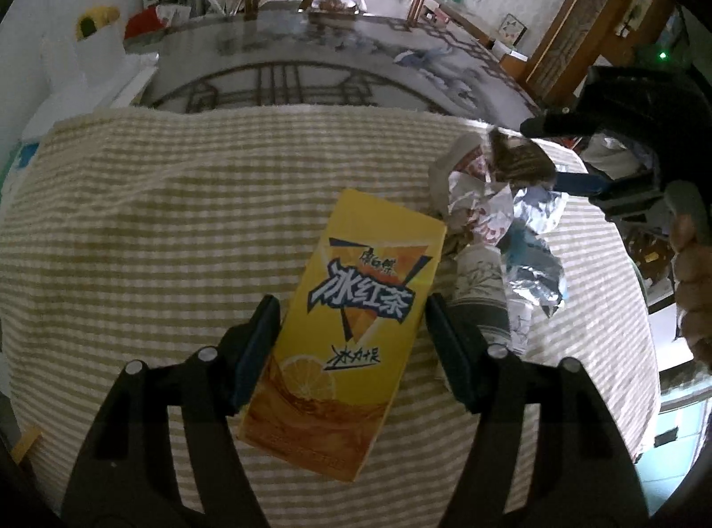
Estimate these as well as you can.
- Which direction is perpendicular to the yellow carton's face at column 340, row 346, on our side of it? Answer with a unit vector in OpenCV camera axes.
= [0.10, -0.32, -0.94]
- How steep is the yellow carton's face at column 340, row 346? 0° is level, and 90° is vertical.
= 6°
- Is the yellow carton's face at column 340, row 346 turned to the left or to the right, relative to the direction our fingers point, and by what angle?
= right by 6°
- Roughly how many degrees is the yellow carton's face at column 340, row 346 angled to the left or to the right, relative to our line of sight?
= right by 3°
